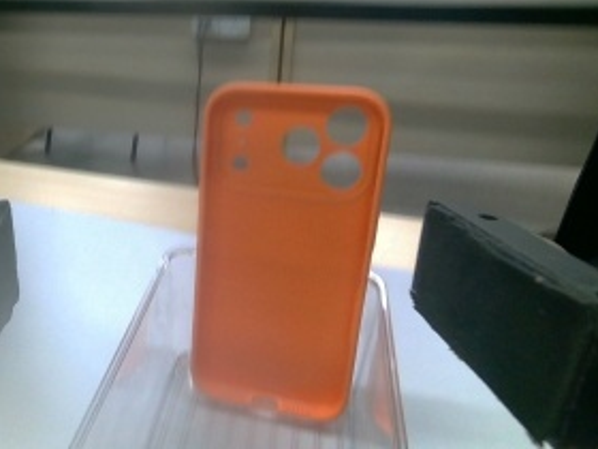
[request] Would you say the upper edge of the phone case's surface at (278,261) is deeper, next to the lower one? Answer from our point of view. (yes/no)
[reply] no
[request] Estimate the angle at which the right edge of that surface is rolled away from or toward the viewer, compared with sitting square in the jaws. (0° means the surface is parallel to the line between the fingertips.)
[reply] toward by 14 degrees
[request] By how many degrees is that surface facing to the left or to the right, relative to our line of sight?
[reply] left by 2 degrees
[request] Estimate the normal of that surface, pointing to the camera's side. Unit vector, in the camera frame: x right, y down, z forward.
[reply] x=0.01, y=0.28, z=-0.96
